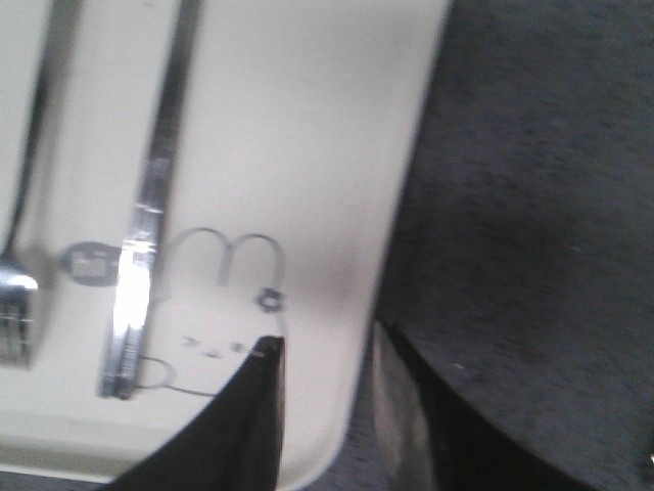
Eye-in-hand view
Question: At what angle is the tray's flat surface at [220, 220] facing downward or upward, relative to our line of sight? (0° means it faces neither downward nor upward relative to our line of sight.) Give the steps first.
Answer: Normal (right, down, forward): [0.05, 0.12, -0.99]
Result: down by 4°

